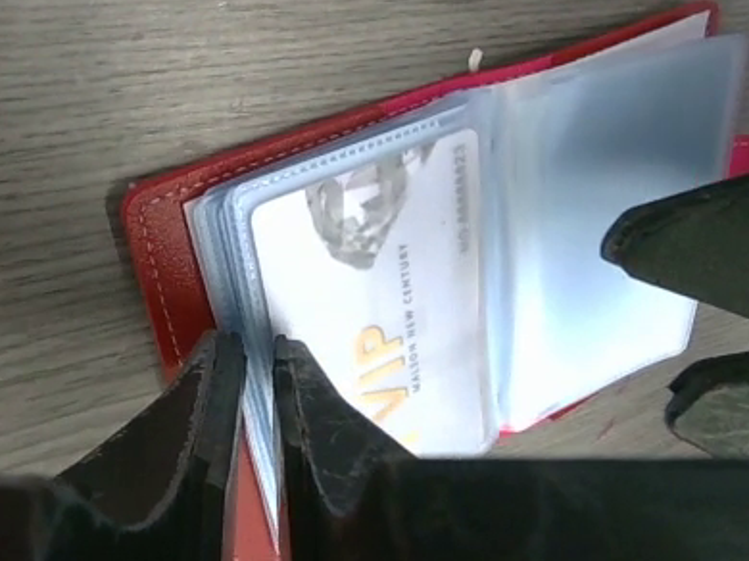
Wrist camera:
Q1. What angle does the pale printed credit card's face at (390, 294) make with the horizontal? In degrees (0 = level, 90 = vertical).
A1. 2 degrees

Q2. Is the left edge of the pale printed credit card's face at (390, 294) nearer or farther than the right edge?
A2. nearer

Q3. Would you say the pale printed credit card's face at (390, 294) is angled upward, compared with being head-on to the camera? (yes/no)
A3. no

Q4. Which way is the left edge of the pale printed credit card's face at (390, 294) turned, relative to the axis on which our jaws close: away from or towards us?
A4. towards

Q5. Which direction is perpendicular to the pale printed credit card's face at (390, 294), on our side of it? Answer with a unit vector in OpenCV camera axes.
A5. x=0.57, y=0.33, z=-0.75

